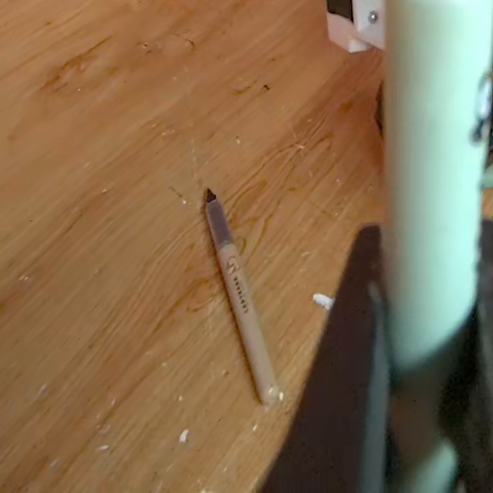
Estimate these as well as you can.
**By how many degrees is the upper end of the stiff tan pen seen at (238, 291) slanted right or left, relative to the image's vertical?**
17 degrees left

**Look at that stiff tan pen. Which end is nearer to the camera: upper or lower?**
Lower

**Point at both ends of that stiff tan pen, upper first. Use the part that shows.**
(207, 189) and (273, 405)

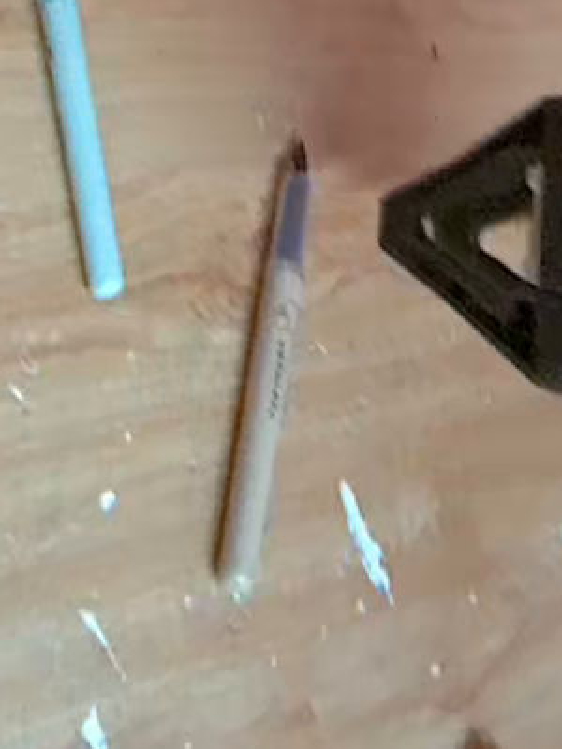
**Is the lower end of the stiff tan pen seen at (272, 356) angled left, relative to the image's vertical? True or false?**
True

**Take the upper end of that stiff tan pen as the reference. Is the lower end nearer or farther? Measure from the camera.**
Nearer

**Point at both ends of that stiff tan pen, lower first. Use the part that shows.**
(234, 599) and (305, 142)

